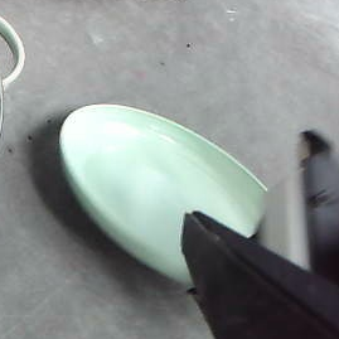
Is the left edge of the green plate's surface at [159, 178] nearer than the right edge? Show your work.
Normal (right, down, forward): x=0.52, y=-0.53, z=-0.67
Result: yes
